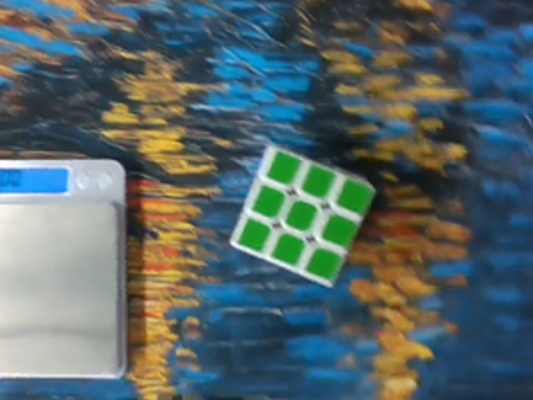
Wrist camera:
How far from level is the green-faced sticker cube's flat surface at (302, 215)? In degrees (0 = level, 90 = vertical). 8°
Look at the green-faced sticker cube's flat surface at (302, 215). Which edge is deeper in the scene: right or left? The right edge
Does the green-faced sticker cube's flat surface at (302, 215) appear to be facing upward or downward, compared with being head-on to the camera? Down
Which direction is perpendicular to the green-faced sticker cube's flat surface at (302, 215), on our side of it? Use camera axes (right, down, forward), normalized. x=0.11, y=0.25, z=-0.96
